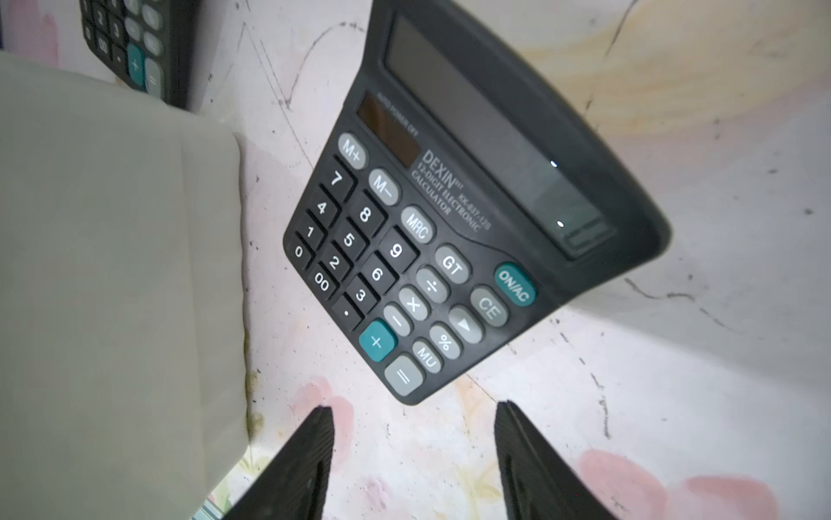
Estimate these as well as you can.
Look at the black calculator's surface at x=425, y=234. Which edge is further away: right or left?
left
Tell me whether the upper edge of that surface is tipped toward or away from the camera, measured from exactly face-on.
toward
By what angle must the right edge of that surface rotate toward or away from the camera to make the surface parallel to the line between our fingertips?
turn it 28 degrees away from the camera
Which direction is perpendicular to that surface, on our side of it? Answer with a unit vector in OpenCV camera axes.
x=-0.47, y=0.29, z=-0.84
